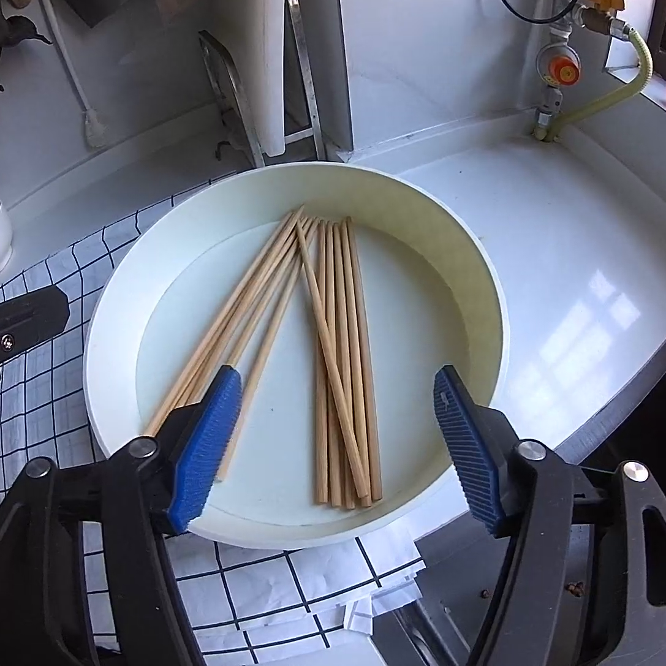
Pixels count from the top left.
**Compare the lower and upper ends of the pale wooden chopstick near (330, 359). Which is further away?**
Upper

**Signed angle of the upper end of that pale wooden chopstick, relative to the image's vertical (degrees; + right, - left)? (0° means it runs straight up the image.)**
-14

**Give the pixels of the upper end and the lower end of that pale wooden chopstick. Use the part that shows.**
(297, 220) and (365, 497)

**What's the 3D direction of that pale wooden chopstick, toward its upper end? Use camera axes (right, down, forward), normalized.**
x=-0.21, y=-0.84, z=0.50

